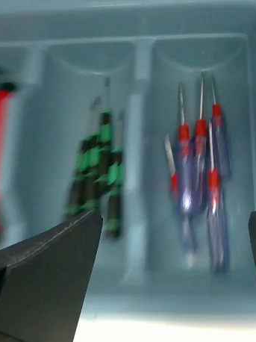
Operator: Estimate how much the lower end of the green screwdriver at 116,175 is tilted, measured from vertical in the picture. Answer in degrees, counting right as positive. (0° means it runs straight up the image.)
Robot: -4
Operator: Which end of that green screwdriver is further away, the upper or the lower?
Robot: Upper.
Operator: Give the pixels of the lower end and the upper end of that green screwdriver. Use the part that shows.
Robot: 112,238 and 120,112
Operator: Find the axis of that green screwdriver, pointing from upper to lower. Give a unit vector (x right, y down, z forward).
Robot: (-0.05, 0.93, -0.36)
